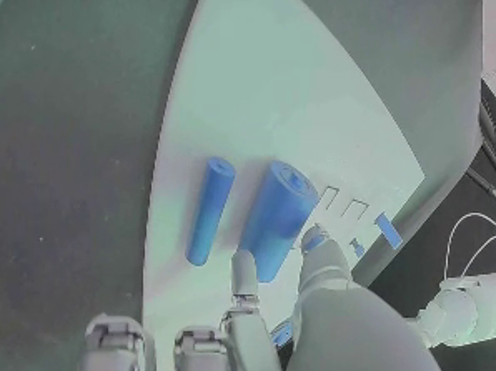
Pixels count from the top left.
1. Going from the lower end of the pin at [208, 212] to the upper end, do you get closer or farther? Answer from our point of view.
Closer
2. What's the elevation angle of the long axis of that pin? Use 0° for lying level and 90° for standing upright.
1 degree
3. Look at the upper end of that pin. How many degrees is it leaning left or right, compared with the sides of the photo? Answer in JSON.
{"direction": "right", "degrees": 15}
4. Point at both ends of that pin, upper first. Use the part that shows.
[224, 159] and [195, 266]
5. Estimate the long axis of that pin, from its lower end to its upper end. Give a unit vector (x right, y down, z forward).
(0.37, -0.82, -0.43)
